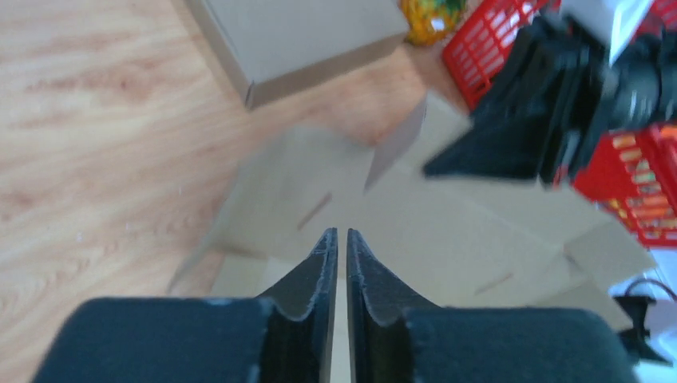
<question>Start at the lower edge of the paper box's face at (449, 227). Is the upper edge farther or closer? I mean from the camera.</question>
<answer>Closer.</answer>
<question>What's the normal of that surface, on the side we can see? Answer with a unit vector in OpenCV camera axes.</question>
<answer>x=0.03, y=0.67, z=-0.74</answer>
